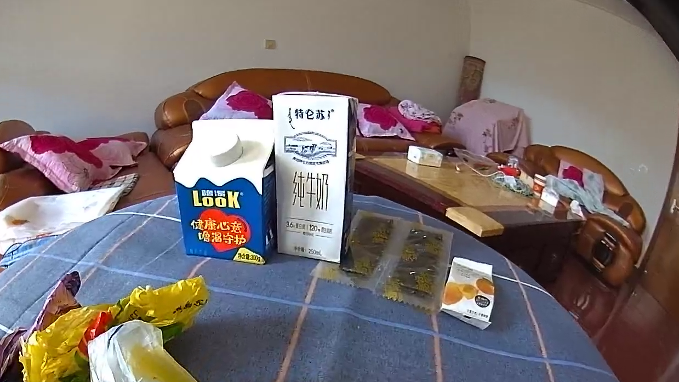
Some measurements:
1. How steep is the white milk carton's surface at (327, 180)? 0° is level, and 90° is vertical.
88°
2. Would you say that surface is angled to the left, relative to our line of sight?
yep
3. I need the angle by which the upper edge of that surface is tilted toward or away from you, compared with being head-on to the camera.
13° toward
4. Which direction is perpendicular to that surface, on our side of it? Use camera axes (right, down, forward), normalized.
x=-0.18, y=0.25, z=-0.95
